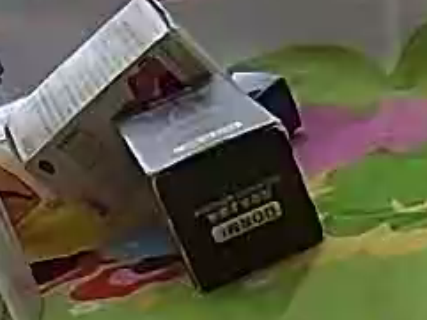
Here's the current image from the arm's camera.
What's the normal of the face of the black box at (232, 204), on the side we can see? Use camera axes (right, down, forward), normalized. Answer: [0.15, 0.19, -0.97]
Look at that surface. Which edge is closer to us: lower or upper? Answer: the upper edge
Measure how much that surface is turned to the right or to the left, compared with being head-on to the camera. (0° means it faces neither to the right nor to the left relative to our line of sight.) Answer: 10 deg to the right
